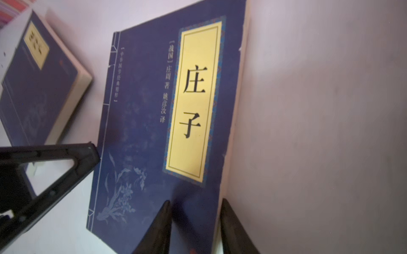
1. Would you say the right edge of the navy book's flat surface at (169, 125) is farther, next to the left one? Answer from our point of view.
No.
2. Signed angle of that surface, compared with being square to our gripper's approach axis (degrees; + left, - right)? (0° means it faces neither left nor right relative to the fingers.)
32
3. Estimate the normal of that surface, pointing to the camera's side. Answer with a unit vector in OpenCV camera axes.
(-0.44, -0.07, -0.90)
